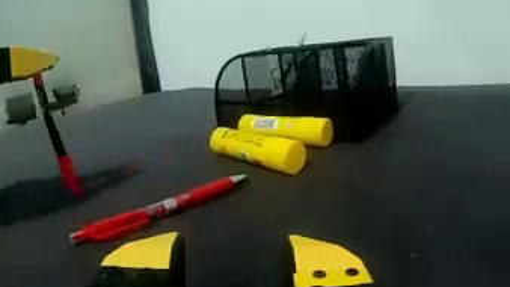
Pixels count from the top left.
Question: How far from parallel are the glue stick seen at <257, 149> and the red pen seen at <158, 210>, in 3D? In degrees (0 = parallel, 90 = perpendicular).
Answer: 85 degrees.

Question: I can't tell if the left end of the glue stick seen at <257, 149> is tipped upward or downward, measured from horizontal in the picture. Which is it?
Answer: Up.

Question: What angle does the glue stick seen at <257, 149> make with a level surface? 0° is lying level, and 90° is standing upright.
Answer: 1 degree.

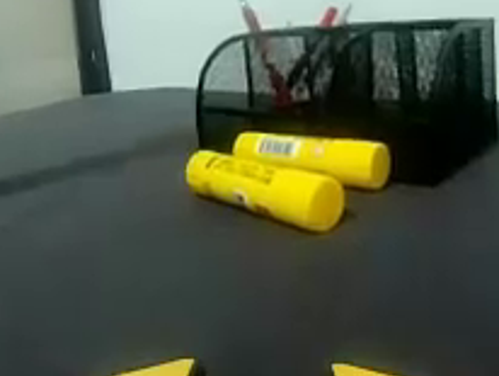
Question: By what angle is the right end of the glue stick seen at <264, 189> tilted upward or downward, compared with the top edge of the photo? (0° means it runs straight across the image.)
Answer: Down by 15 degrees.

